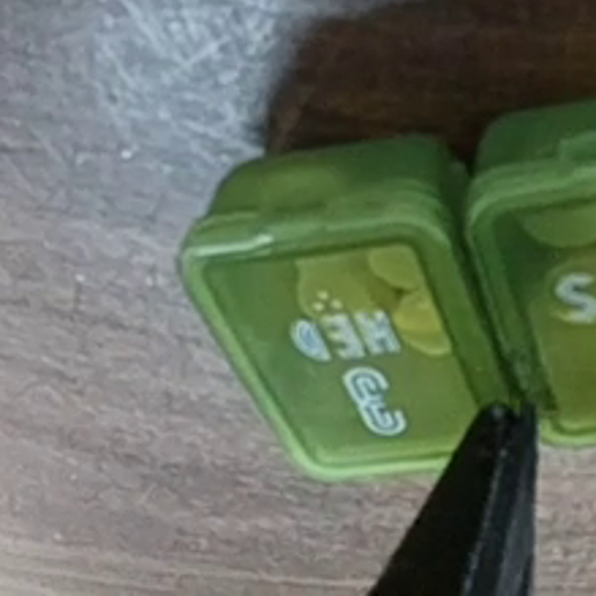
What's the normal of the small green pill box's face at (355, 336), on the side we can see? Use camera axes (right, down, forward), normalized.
[-0.18, 0.67, -0.72]
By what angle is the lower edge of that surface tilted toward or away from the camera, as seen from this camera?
45 degrees away from the camera
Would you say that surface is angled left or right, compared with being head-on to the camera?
left
